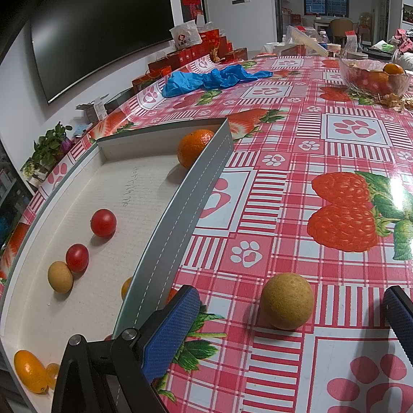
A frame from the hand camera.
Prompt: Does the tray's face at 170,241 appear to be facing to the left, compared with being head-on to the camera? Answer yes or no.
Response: no

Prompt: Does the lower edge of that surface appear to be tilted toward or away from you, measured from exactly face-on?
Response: away

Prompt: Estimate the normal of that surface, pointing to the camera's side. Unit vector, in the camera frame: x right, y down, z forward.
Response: [0.90, 0.09, -0.42]

